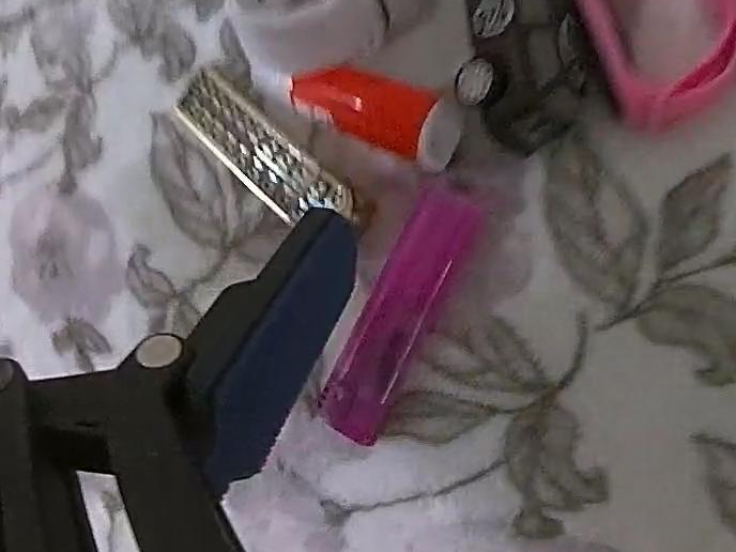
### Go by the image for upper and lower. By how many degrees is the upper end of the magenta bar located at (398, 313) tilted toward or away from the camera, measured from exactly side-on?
Toward the camera by 7 degrees

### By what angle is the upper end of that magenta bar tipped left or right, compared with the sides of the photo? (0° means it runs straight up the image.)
Right by 26 degrees

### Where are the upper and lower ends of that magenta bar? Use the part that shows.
(458, 191) and (339, 434)

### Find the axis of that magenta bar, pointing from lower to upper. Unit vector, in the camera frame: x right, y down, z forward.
x=0.46, y=-0.89, z=-0.08

